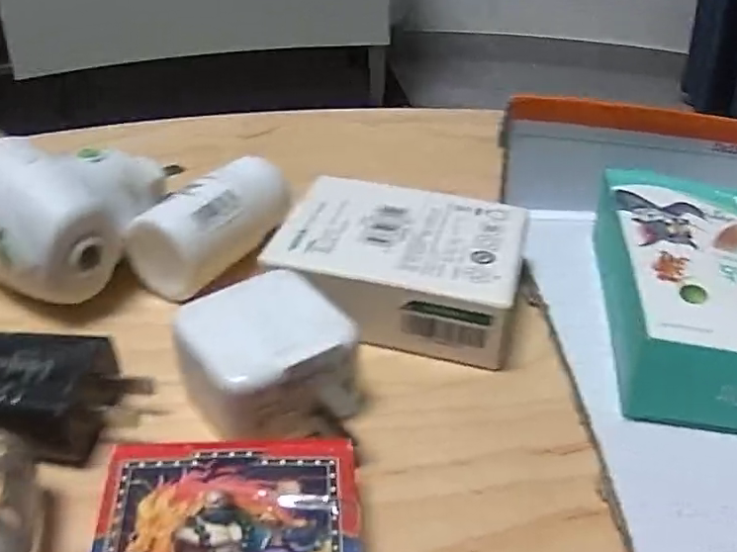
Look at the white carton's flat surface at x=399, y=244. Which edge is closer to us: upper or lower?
lower
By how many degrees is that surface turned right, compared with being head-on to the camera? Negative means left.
4
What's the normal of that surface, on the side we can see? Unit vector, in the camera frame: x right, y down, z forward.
(0.02, -0.81, -0.59)
